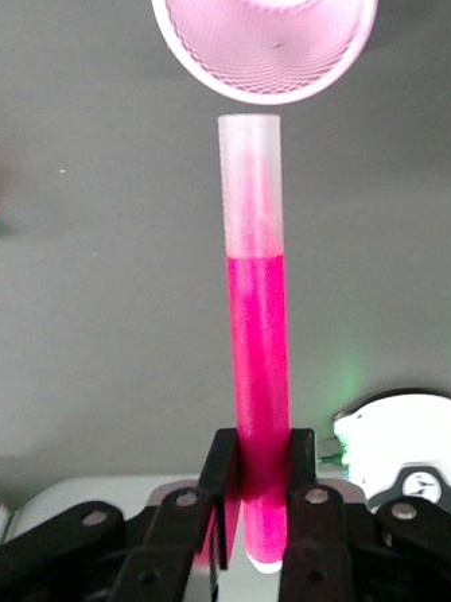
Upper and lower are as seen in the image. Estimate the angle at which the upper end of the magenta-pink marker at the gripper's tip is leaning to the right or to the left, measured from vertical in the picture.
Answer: 2° left.
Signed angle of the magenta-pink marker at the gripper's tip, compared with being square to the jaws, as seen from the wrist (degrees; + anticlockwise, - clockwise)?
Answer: 0
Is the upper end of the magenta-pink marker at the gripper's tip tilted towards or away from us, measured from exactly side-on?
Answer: Towards.
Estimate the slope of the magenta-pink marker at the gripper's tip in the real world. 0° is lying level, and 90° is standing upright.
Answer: 37°.
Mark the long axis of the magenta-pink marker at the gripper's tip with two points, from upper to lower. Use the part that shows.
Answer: (252, 114) and (266, 572)
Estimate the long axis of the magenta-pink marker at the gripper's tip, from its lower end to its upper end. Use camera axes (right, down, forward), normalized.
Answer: (-0.04, -0.97, -0.23)
